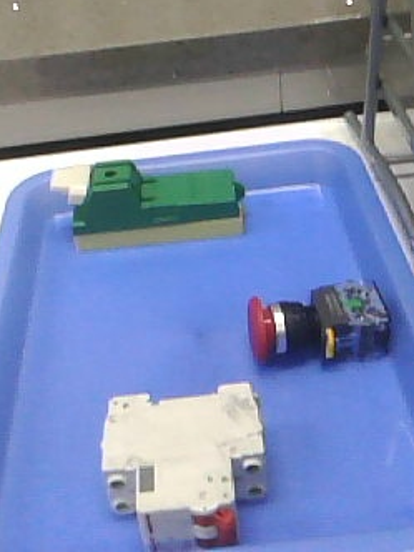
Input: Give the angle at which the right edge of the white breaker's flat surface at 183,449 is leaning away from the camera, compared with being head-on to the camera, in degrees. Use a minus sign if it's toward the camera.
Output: -6
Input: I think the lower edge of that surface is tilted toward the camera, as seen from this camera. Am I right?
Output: yes
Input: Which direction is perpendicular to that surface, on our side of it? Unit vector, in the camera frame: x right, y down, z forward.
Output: (-0.06, -0.74, -0.67)
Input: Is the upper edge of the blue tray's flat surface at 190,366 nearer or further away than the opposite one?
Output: further away
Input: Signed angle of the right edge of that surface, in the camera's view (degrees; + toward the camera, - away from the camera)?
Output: 8
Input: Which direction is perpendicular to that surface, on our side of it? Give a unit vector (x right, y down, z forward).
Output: (-0.09, -0.75, -0.66)
